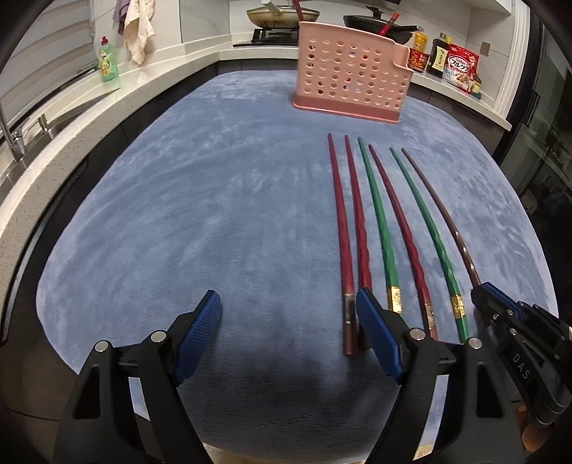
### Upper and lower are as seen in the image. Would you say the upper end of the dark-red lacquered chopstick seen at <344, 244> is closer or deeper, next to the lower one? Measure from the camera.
deeper

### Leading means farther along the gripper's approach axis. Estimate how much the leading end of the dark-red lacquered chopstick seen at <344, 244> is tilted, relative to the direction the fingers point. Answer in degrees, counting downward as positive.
-39

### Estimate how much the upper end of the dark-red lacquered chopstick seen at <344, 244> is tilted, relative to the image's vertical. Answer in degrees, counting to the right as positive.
-5

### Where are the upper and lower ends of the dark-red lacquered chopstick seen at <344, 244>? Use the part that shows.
<329, 133> and <349, 356>

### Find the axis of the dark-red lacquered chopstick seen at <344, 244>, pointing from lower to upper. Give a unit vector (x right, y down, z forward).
[0.07, -0.81, 0.59]

